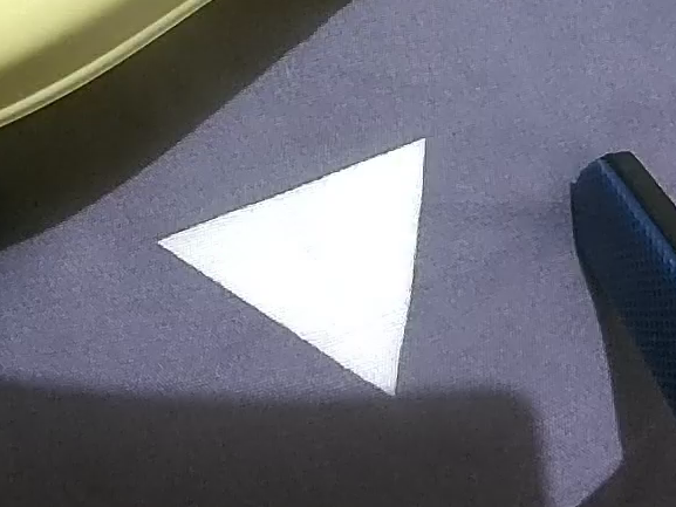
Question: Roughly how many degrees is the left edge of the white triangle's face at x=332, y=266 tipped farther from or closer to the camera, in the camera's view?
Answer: closer to the camera by 11 deg

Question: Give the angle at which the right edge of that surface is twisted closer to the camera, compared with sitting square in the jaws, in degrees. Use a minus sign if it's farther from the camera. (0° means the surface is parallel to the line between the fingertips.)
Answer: -7

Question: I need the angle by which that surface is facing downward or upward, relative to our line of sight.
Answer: upward by 12 deg

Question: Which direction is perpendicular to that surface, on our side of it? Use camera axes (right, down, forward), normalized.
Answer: x=0.19, y=-0.21, z=-0.96

